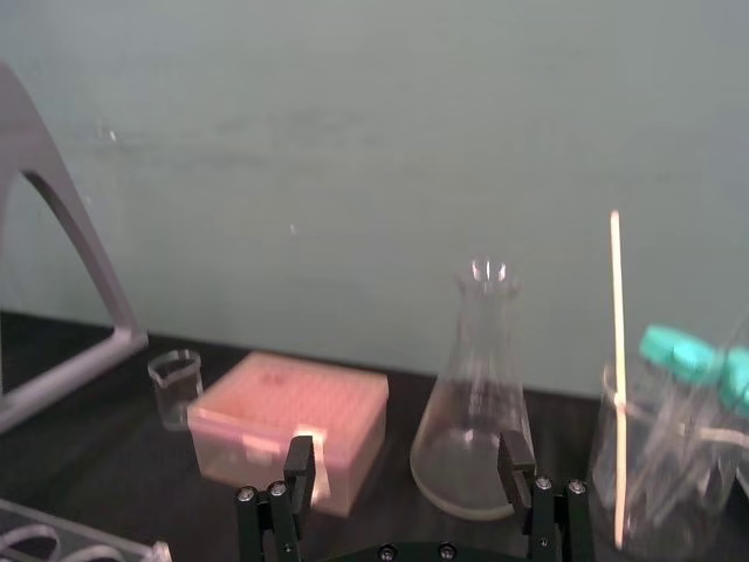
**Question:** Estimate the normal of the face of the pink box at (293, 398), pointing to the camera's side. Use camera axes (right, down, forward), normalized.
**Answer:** x=0.01, y=-0.92, z=-0.39

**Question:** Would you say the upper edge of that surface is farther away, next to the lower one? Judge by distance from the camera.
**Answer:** yep

